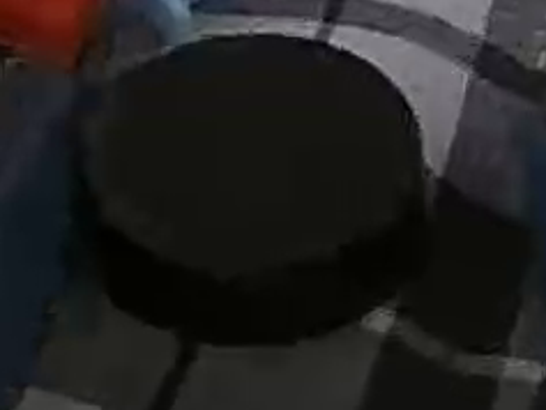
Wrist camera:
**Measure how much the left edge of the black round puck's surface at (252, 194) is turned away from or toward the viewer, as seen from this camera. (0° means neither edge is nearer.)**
away from the viewer by 1 deg

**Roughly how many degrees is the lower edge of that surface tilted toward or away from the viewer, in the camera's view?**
toward the viewer by 11 deg

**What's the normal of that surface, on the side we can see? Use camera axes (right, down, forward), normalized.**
(-0.01, -0.18, -0.98)

